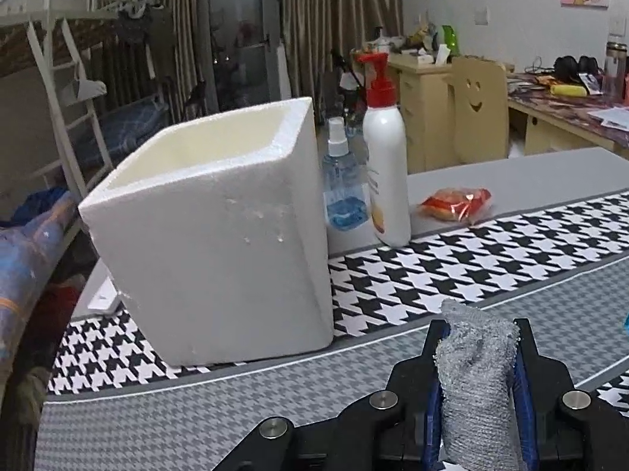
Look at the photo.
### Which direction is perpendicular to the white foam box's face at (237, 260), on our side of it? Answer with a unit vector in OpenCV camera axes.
x=-0.03, y=0.53, z=-0.85

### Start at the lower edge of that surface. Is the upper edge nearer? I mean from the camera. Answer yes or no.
yes

